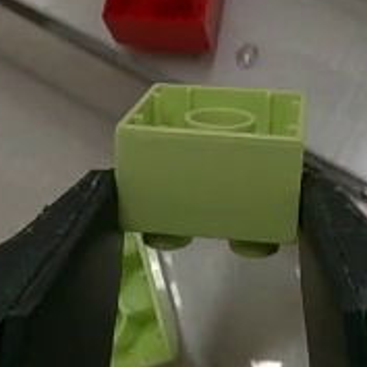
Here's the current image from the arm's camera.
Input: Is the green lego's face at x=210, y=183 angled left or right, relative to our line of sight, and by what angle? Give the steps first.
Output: Normal (right, down, forward): [-0.15, 0.31, -0.94]
Result: 7° left
